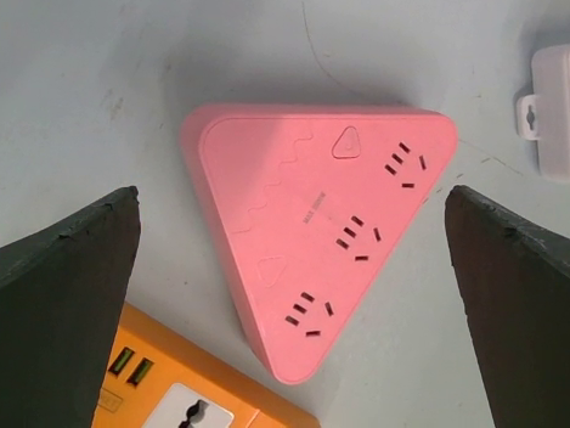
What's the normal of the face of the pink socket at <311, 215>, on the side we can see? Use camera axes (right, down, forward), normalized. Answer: x=0.41, y=0.28, z=-0.86
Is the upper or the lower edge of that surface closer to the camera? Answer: the upper edge
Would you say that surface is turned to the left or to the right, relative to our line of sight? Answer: to the right
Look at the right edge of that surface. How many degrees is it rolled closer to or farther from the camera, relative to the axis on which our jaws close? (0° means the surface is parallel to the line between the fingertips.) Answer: 26 degrees farther from the camera
